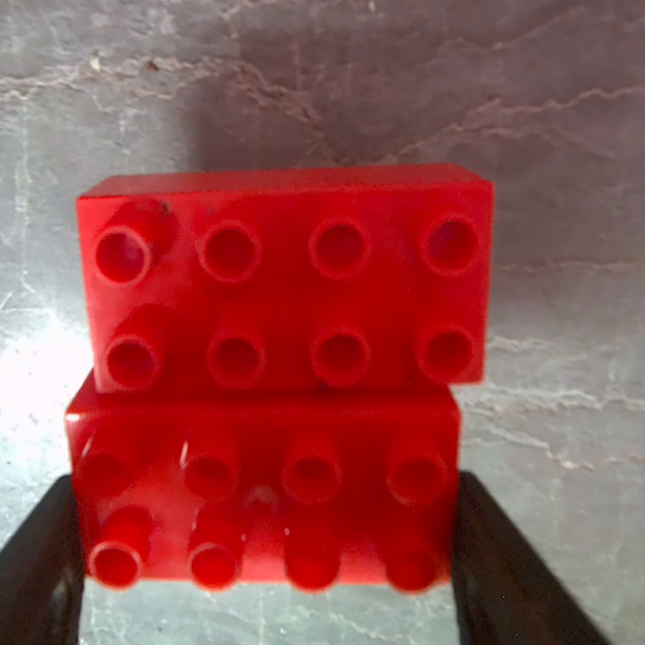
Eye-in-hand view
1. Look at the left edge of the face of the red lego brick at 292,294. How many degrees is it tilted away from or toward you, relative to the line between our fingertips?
2° away.
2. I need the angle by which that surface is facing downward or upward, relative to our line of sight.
19° down.
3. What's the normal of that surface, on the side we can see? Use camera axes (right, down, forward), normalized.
(0.06, 0.37, -0.93)
